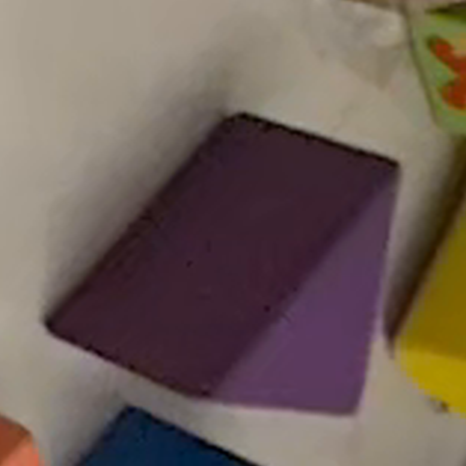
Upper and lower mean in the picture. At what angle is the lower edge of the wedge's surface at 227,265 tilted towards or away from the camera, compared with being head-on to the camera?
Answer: 40 degrees towards the camera
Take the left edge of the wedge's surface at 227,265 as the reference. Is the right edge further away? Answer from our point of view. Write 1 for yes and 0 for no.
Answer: 0
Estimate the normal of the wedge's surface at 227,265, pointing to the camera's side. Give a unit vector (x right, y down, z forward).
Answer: x=-0.12, y=-0.65, z=-0.75
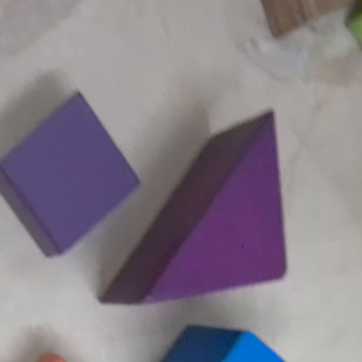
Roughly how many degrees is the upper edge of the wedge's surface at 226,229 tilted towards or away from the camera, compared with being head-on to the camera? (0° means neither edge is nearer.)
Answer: 4 degrees away from the camera
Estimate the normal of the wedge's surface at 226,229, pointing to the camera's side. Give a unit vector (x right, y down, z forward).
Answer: x=0.45, y=-0.14, z=-0.88
